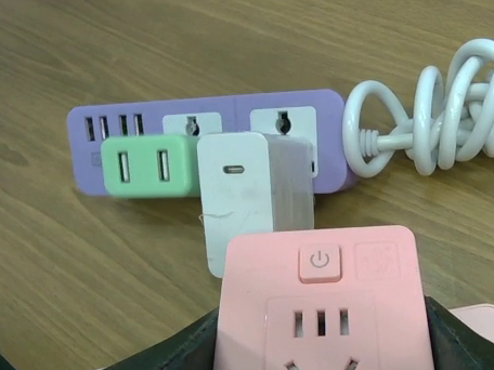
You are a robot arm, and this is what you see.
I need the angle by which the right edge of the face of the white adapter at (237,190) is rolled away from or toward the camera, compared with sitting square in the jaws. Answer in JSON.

{"direction": "toward", "degrees": 12}

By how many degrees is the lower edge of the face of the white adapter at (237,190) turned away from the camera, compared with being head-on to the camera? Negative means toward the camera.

4

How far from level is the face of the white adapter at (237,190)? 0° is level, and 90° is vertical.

25°

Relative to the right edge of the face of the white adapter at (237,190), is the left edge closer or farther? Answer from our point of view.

Farther

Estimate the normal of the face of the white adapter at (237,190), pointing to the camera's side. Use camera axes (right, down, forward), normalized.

[-0.42, 0.04, -0.91]

